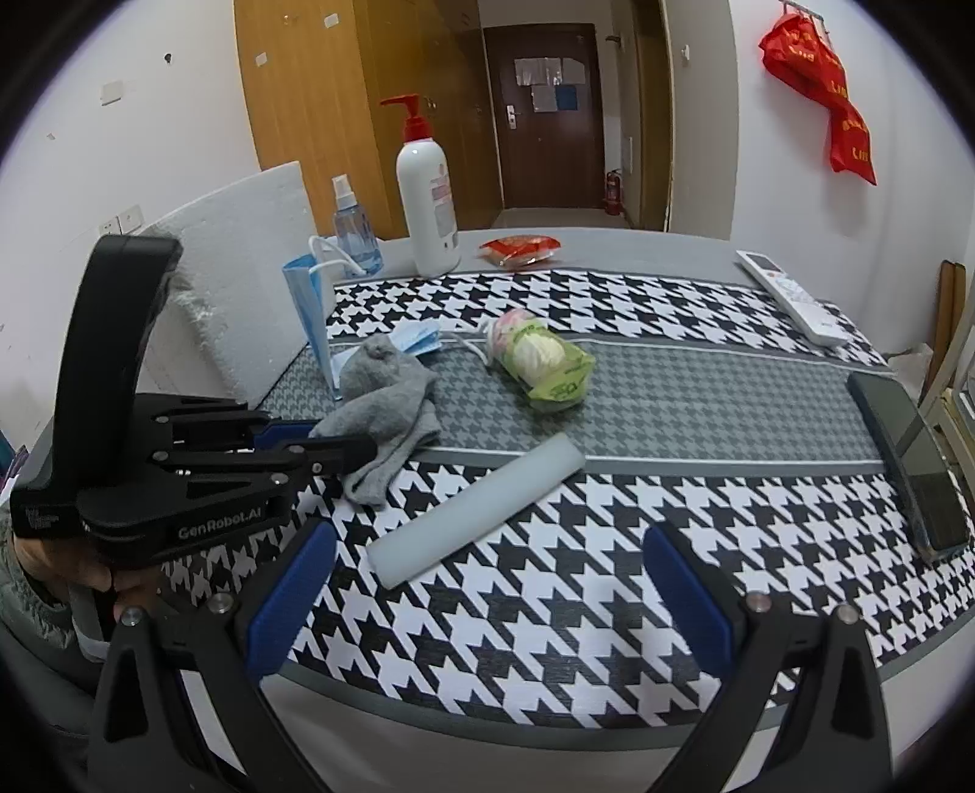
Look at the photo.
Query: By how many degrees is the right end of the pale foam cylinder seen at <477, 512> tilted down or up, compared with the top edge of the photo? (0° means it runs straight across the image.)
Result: Up by 32°
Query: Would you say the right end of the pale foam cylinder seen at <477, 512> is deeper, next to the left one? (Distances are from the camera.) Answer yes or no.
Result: Yes
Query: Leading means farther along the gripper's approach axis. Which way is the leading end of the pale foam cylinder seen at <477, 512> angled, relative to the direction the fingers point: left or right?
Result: Right
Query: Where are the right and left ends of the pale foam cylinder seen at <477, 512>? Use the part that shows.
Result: <577, 445> and <373, 573>
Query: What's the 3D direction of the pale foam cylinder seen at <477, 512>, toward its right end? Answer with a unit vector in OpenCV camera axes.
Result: [0.82, -0.44, 0.37]
